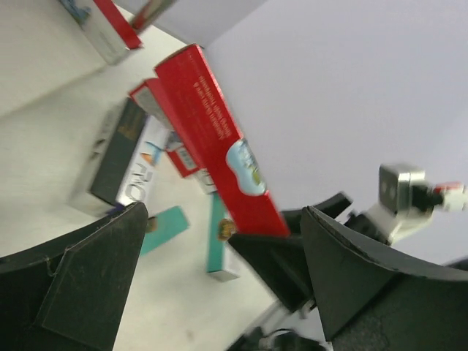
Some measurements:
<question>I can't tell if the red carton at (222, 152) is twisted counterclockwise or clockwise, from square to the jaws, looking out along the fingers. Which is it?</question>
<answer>CCW.</answer>
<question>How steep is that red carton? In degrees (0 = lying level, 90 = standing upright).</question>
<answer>1 deg.</answer>
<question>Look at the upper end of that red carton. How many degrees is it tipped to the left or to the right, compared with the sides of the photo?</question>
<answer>27 deg left.</answer>
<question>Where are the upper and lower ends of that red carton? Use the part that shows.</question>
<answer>(173, 54) and (268, 244)</answer>
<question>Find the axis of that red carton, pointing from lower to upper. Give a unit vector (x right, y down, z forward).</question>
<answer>x=-0.44, y=-0.89, z=-0.10</answer>
